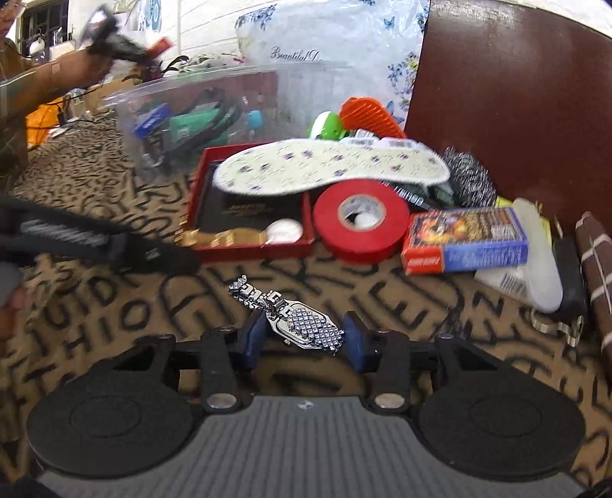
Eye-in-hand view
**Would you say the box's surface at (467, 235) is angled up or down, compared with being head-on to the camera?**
Up

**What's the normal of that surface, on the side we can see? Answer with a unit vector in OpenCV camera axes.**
x=-0.31, y=-0.84, z=-0.45

